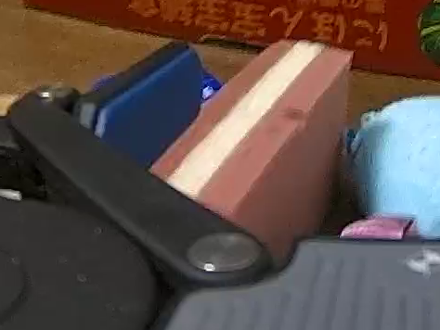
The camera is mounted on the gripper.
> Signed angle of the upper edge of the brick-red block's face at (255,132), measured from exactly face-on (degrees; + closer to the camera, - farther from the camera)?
-53
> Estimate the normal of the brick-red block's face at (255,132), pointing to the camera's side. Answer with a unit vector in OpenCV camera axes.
[-0.02, -0.76, -0.64]
